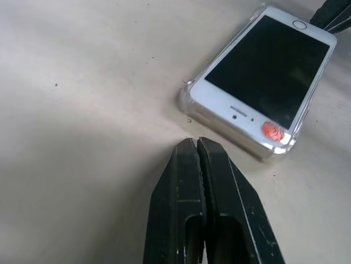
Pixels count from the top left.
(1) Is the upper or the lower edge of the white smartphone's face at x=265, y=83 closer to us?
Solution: Lower
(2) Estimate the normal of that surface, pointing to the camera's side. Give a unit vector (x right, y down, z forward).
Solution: x=0.15, y=-0.48, z=-0.86
